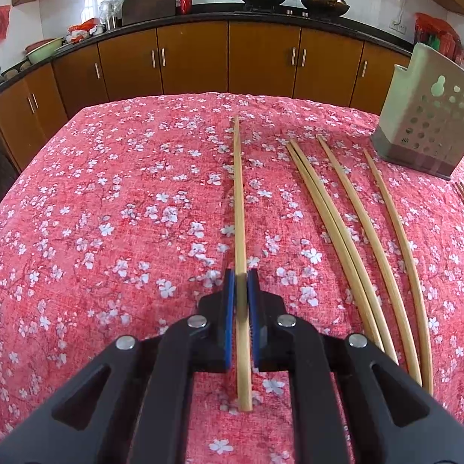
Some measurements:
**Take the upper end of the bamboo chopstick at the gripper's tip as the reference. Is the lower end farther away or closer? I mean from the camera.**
closer

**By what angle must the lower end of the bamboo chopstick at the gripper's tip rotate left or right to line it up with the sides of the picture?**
turn it 2 degrees left

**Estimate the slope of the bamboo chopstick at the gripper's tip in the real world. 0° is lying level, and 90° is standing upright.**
1 degree

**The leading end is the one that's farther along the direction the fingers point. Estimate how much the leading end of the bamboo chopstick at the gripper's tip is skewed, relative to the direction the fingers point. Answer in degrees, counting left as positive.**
1

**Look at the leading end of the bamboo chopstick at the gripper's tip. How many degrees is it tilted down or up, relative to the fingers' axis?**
36 degrees up

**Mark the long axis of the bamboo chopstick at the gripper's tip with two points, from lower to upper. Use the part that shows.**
column 245, row 411 and column 236, row 116

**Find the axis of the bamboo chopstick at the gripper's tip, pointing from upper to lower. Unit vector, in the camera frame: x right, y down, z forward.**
x=0.00, y=0.80, z=-0.59

